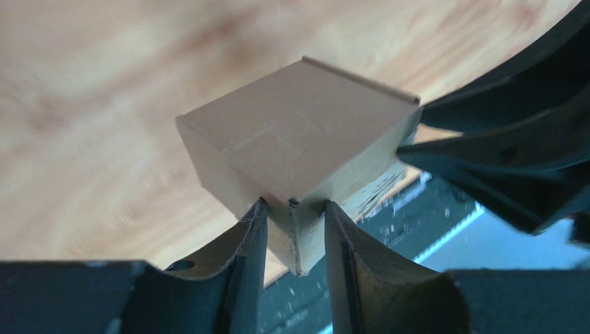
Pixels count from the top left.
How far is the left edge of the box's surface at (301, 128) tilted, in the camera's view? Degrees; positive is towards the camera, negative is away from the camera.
-2

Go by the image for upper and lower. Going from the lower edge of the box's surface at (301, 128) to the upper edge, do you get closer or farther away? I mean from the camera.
farther away

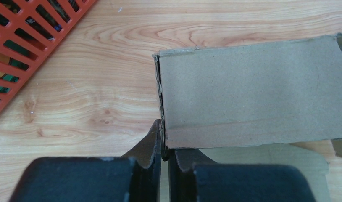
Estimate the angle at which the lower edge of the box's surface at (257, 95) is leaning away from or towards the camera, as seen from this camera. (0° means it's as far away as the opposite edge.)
19 degrees towards the camera

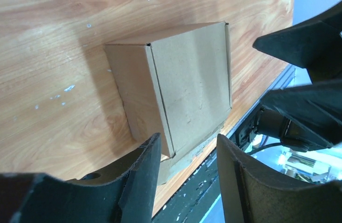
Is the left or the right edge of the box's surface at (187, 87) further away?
the right edge

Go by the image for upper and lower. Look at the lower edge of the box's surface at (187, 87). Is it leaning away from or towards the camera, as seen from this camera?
away from the camera

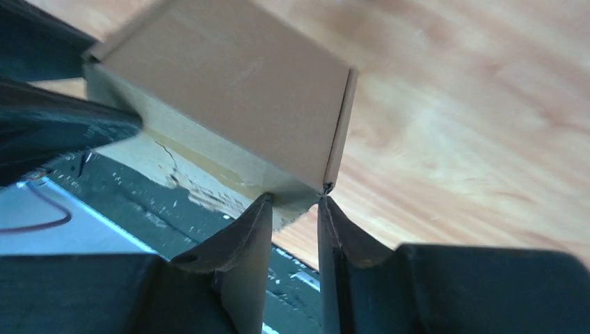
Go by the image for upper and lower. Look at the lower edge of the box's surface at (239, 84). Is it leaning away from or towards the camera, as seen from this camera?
towards the camera

